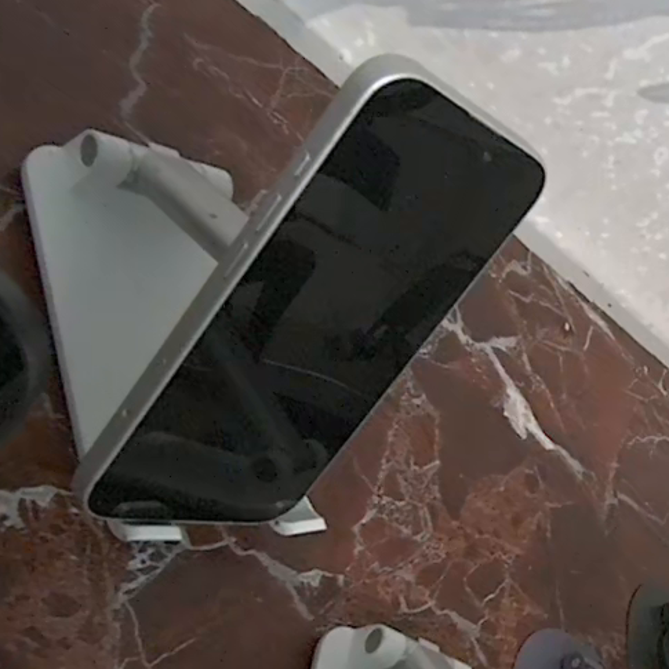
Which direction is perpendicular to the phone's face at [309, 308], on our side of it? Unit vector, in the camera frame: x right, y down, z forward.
(0.43, 0.66, -0.61)
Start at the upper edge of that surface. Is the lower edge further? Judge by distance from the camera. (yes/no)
Yes
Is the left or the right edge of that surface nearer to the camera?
Left
